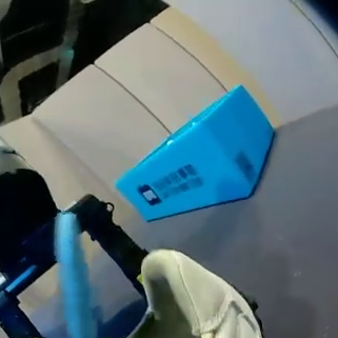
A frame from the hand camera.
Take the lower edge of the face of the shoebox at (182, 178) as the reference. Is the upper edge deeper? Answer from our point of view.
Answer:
no
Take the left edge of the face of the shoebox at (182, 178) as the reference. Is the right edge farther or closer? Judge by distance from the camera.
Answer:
closer
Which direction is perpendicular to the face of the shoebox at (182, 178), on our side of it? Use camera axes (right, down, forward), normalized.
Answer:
(-0.54, 0.53, -0.66)
